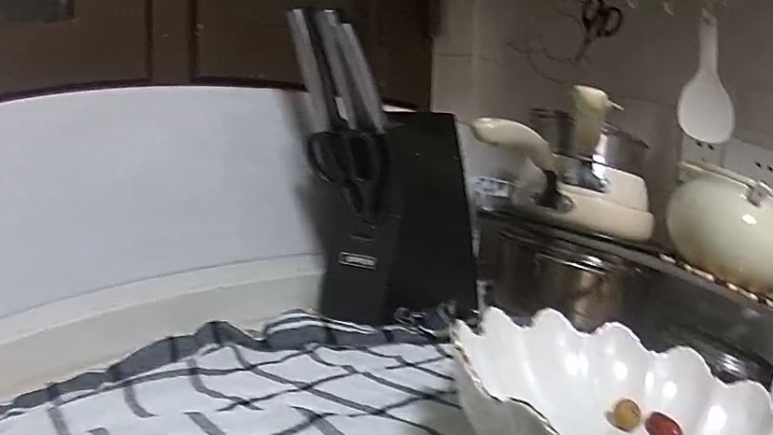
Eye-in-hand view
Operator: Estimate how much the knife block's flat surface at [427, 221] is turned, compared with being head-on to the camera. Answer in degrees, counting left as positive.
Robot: -51
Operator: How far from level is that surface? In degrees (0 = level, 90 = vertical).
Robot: 89°
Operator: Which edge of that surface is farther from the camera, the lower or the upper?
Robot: the lower edge
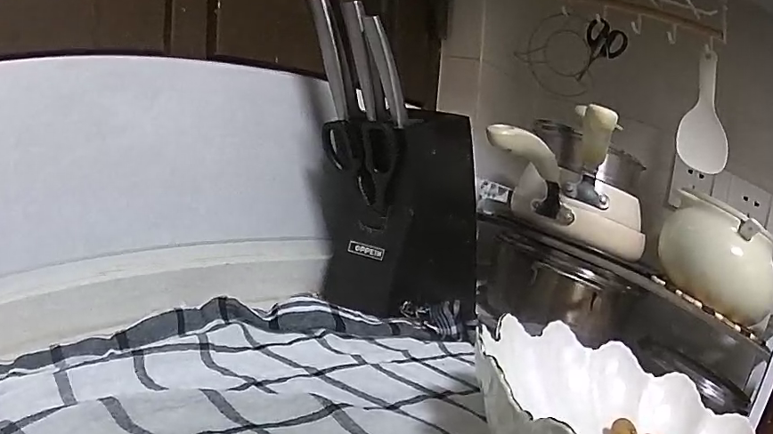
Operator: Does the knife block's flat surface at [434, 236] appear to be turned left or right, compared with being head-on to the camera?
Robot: right
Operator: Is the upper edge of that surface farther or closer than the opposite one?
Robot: closer
